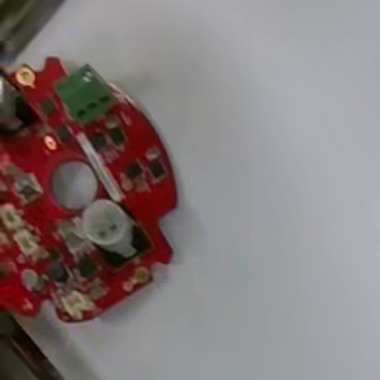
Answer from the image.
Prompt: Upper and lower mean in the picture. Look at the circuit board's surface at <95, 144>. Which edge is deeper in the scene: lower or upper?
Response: Upper

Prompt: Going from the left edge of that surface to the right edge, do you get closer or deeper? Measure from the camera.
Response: Closer

